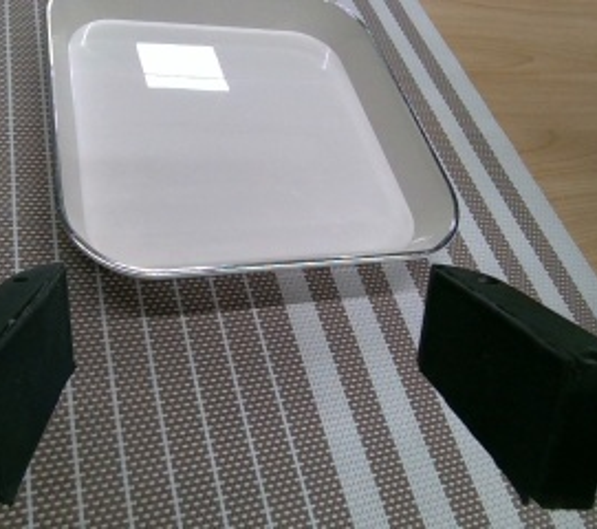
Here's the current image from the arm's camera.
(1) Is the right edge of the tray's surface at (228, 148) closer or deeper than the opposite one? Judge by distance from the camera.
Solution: deeper
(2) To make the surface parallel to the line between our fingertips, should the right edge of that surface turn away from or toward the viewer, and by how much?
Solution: turn it 12° toward the viewer
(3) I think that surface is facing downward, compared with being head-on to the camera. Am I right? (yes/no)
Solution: no
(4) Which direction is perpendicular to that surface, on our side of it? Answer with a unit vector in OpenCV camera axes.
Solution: [0.37, -0.47, -0.80]
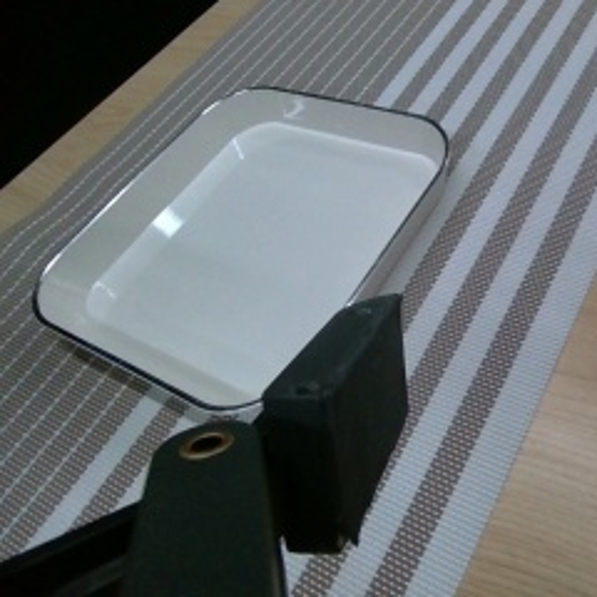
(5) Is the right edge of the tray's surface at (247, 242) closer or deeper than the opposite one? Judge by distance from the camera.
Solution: closer
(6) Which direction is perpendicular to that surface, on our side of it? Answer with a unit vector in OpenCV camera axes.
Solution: [-0.48, -0.51, -0.71]
